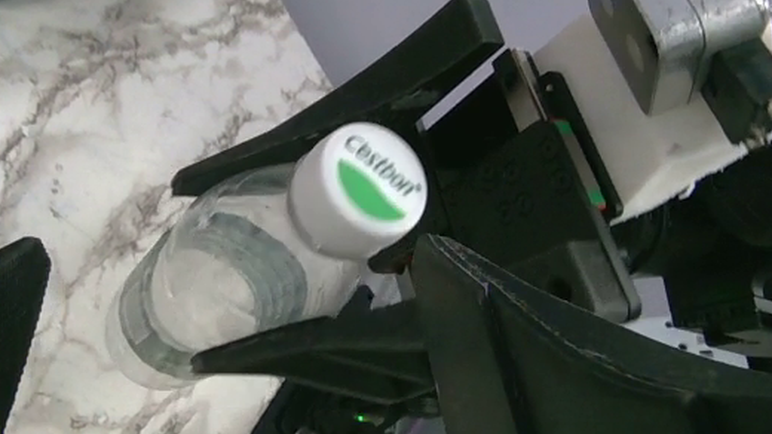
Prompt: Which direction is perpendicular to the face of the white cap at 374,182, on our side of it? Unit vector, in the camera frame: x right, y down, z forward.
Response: (0.42, -0.30, -0.86)

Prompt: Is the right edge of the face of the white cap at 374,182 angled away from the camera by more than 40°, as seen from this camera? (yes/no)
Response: No

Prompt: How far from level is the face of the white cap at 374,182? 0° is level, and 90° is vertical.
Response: 29°

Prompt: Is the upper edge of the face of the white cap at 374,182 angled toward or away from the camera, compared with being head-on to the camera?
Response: Away

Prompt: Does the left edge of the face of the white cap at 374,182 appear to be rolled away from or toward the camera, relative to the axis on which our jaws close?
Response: Toward

